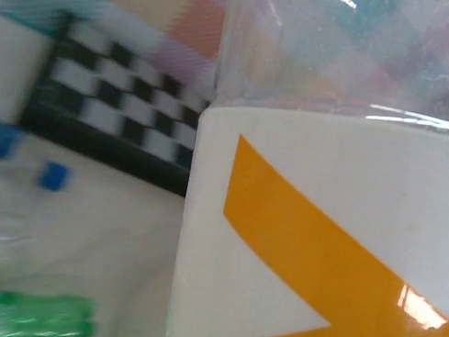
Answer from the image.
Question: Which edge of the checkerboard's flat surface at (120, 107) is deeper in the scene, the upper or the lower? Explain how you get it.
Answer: Normal (right, down, forward): (0.61, -0.45, -0.65)
Result: upper

